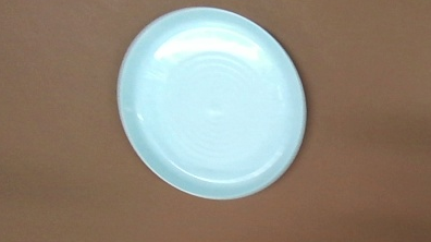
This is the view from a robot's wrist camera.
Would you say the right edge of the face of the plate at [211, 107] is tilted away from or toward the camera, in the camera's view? Toward
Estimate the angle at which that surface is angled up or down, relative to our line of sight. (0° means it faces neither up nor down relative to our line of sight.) 4 degrees down
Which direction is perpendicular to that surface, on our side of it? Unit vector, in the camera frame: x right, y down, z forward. [-0.20, 0.10, -0.97]
